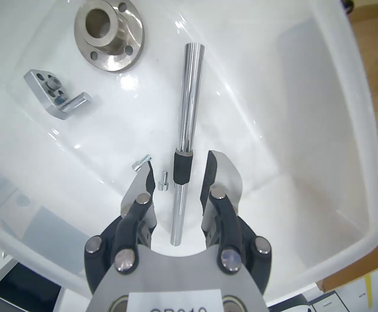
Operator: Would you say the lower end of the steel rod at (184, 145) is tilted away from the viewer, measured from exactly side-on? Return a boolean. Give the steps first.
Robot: Ends: lower (175, 246); upper (195, 42)
Axis, upper to lower (right, down, forward): x=-0.10, y=0.92, z=0.39
Result: True
